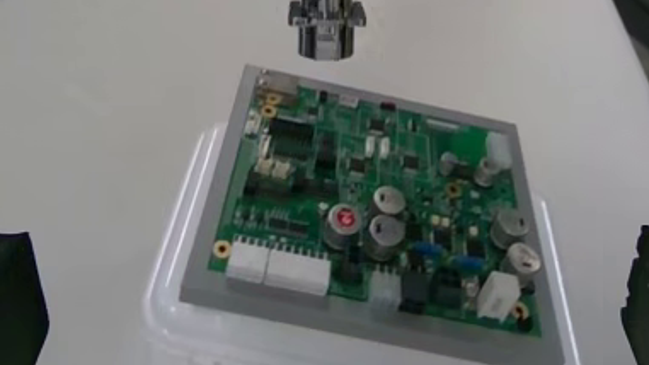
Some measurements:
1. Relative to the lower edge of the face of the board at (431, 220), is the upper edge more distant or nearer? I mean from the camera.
More distant.
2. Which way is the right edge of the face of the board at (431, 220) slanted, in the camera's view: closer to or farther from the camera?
Farther from the camera.
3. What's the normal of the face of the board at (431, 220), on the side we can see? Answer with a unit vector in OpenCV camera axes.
(0.21, -0.66, -0.72)
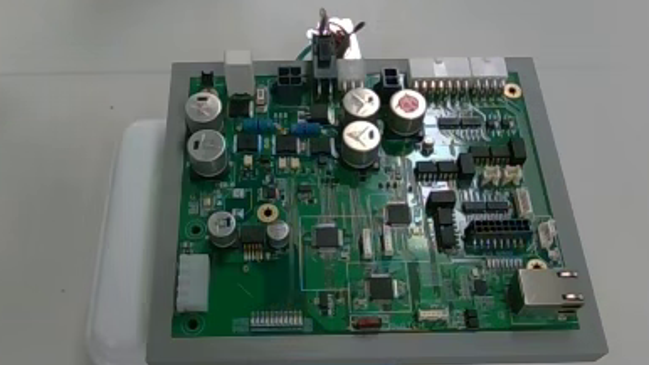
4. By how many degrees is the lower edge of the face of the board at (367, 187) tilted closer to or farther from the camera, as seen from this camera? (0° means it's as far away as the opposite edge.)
Closer to the camera by 30 deg.
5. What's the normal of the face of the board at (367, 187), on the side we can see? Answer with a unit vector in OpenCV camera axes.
(0.04, -0.50, -0.87)
